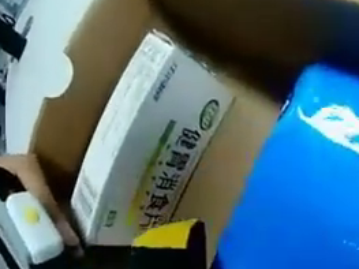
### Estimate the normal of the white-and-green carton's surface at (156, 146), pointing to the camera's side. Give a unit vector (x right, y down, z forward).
[0.59, 0.43, -0.68]

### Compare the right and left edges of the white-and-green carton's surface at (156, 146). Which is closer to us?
The left edge

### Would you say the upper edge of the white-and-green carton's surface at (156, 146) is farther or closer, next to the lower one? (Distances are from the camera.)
Closer

